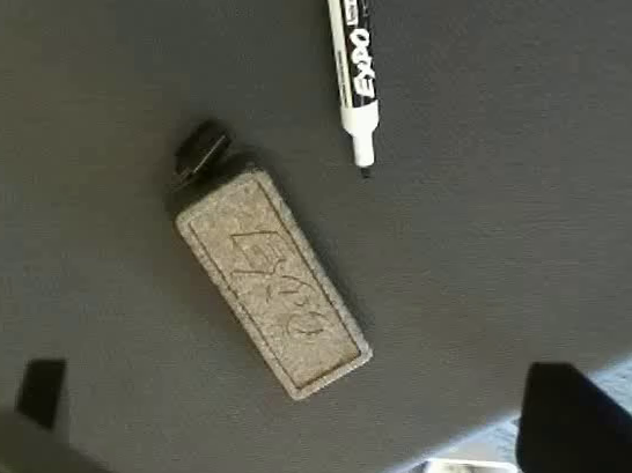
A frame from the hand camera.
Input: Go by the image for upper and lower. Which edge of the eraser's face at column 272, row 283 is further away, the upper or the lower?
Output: The lower edge.
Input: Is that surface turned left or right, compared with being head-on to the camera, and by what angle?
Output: 16 degrees right.
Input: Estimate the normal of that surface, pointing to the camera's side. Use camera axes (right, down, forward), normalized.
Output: x=0.29, y=0.38, z=-0.88
